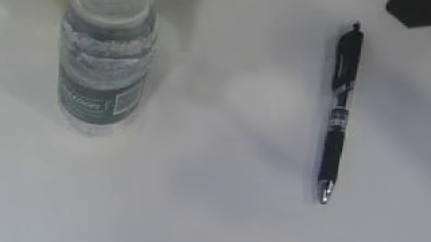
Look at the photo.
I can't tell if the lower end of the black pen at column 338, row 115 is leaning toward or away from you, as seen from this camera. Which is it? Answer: toward
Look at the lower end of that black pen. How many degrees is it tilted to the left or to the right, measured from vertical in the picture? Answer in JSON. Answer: {"direction": "left", "degrees": 10}
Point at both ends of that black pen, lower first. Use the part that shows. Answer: column 323, row 204 and column 354, row 23
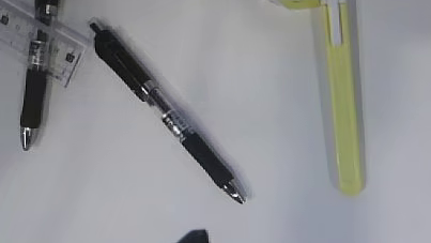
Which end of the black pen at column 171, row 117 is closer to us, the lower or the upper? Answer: the lower end
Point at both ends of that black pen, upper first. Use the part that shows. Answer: column 89, row 25 and column 245, row 200
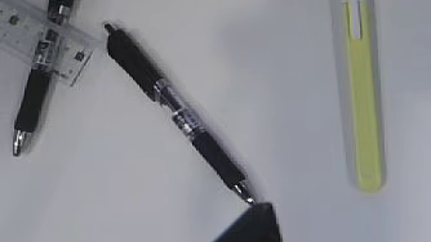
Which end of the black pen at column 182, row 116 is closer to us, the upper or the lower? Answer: the lower end
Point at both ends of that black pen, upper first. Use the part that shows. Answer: column 105, row 25 and column 254, row 201
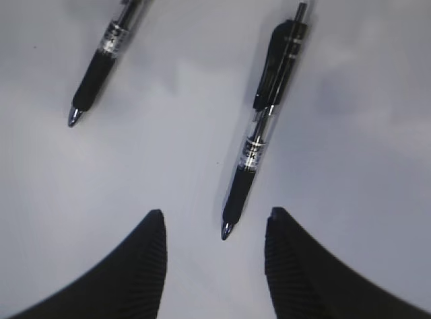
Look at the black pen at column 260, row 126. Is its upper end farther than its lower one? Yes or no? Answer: no
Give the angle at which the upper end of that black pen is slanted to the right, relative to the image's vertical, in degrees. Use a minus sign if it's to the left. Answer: 17
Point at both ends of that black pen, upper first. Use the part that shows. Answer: column 299, row 1 and column 224, row 240
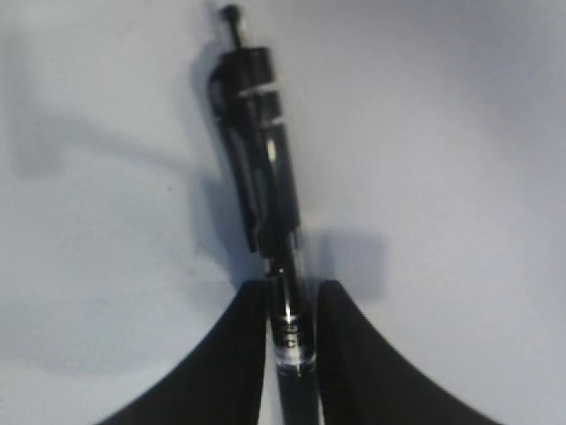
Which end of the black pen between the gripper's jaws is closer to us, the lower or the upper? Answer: the upper end
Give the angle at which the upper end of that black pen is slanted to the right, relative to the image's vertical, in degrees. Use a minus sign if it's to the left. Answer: -11
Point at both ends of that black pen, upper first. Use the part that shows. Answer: column 229, row 5 and column 309, row 424
